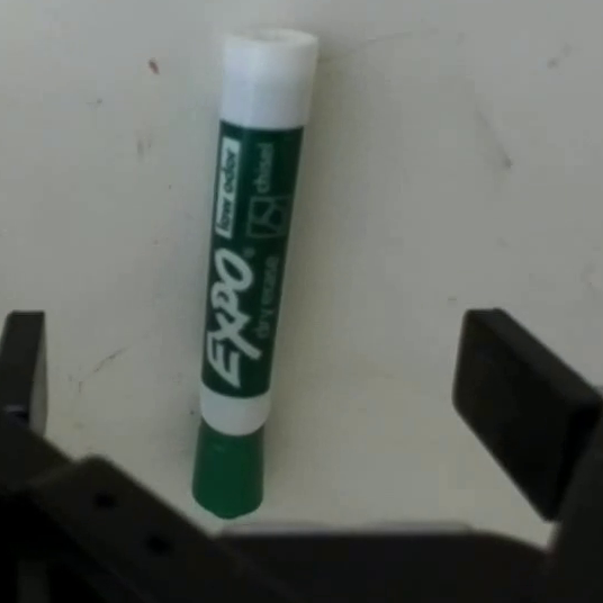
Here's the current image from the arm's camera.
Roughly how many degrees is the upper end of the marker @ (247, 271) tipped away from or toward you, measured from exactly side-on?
Toward by 30 deg.
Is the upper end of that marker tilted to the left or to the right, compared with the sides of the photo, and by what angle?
Right by 6 deg.
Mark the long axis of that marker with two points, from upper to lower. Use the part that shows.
(271, 28) and (223, 518)
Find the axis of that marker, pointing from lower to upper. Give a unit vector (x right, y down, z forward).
x=0.12, y=-0.87, z=-0.48
